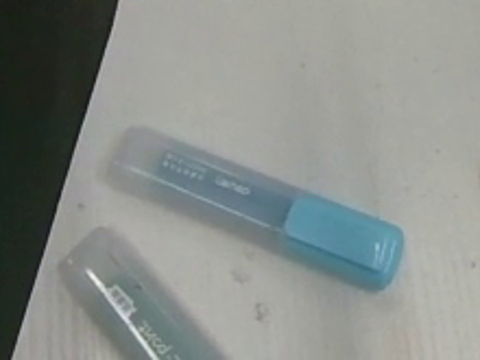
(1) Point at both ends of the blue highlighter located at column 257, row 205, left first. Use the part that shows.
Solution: column 116, row 148 and column 399, row 263
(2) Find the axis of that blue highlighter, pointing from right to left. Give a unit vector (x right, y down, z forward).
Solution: x=-0.89, y=-0.36, z=0.28
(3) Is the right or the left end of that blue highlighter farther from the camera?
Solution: Left.
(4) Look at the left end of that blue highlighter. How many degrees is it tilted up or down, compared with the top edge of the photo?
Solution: Up by 22°.
